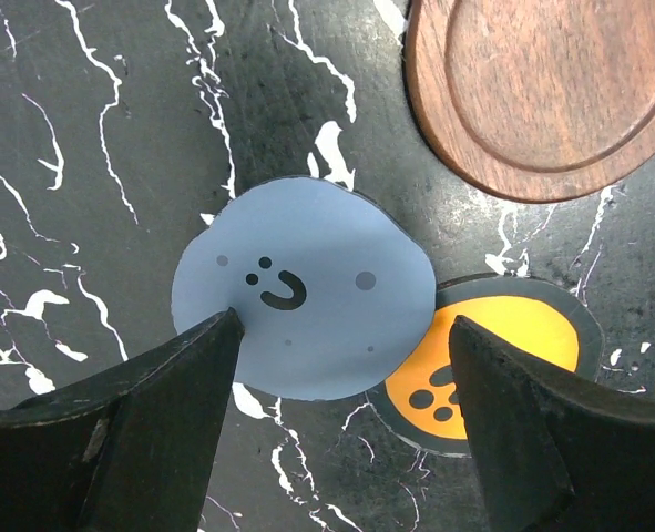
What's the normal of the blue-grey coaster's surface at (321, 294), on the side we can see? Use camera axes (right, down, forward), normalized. x=-0.02, y=0.40, z=-0.92
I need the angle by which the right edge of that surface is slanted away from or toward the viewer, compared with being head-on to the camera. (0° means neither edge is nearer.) Toward by 2 degrees
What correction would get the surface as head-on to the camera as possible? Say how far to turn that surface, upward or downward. Turn it up by 27 degrees
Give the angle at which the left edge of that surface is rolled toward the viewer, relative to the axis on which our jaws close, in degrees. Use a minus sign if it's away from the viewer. 2
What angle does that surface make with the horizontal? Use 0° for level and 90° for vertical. 2 degrees
